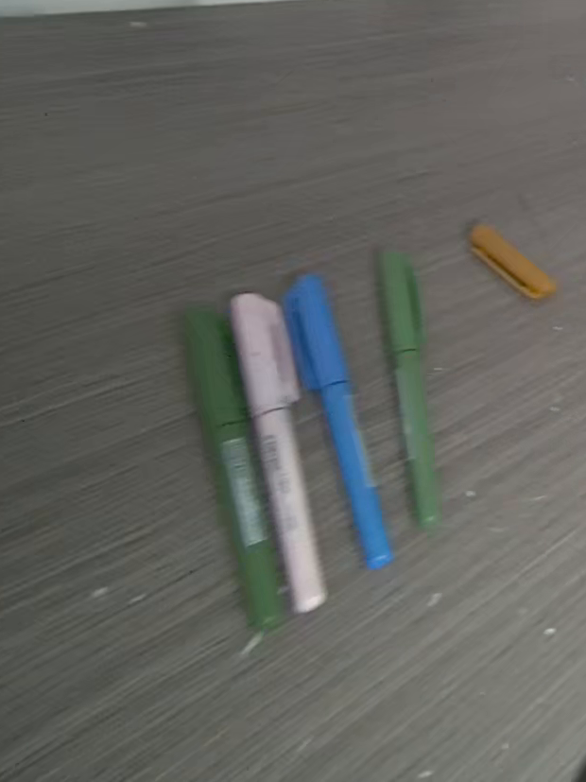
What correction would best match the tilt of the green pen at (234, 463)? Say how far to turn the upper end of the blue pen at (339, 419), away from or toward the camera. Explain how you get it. Ends: upper (297, 277); lower (384, 565)
Axis, lower to upper (right, down, forward): x=-0.29, y=-0.89, z=0.37
Other ends: upper (199, 306); lower (270, 629)
Other axis, lower to upper: x=-0.27, y=-0.89, z=0.37
Result: 0 degrees
